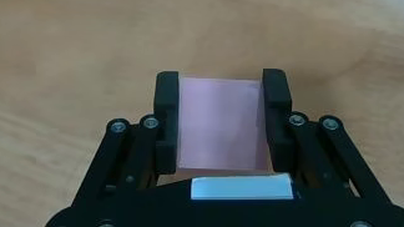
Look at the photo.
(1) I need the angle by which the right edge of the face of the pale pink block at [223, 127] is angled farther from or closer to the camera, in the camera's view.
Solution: 5° farther from the camera.
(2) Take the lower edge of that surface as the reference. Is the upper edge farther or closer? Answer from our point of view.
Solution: Farther.
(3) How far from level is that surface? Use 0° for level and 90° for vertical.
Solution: 10°.
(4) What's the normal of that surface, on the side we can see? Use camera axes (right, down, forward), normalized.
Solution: [0.04, -0.26, -0.97]
